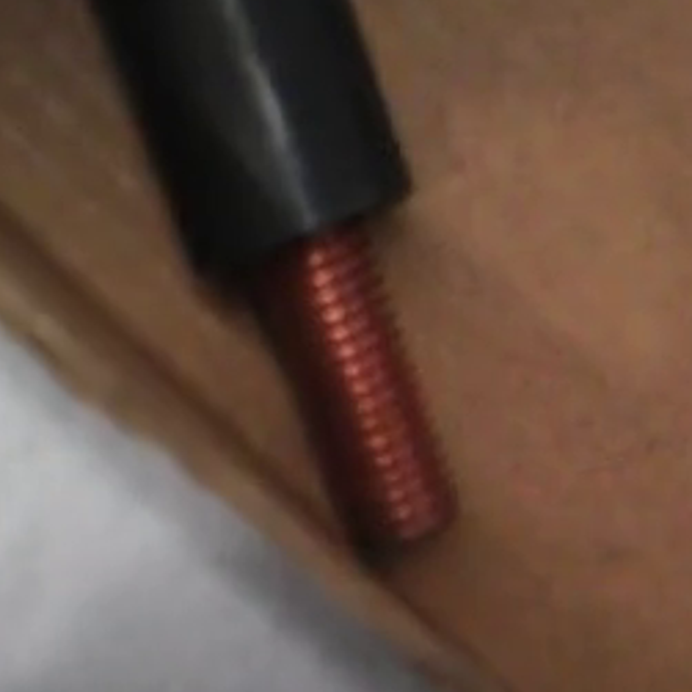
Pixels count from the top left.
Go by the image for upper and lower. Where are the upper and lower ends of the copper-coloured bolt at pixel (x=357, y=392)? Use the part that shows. (x=299, y=242) and (x=415, y=543)
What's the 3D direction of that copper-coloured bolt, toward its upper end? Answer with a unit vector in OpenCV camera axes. (-0.36, -0.93, -0.10)
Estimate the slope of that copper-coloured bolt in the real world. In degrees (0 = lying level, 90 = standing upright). 0°
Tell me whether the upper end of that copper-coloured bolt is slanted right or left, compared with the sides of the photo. Left
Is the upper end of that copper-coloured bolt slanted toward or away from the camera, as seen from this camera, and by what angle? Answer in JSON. {"direction": "toward", "degrees": 8}
